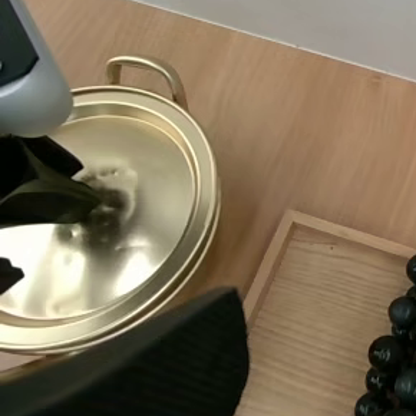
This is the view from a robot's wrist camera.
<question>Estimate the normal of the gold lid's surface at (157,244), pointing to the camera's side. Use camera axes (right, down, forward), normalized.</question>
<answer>x=-0.26, y=-0.34, z=-0.90</answer>
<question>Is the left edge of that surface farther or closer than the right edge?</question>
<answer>farther</answer>
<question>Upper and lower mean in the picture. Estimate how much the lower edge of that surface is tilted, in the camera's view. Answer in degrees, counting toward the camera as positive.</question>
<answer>18</answer>
